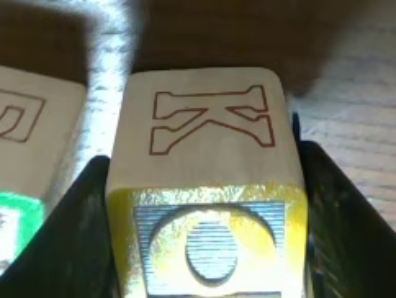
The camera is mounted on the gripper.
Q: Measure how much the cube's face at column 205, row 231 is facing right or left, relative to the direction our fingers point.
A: 0 deg
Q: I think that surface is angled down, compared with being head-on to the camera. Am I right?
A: Yes
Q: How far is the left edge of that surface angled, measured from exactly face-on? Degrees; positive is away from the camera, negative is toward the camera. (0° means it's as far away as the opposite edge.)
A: -1
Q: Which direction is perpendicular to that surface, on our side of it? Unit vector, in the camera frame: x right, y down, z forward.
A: x=0.00, y=0.53, z=-0.85
